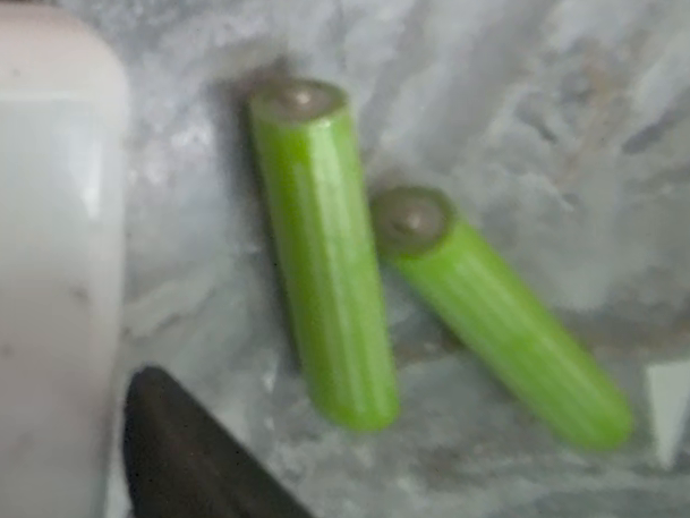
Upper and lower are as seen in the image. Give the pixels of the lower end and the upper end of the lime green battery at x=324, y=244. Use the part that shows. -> x=352, y=429 and x=298, y=79
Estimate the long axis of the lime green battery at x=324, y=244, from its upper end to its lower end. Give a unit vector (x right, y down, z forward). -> x=0.05, y=0.83, z=0.56
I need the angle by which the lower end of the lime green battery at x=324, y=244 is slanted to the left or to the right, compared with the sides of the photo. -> right by 9°
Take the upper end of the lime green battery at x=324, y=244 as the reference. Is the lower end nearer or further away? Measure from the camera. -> further away
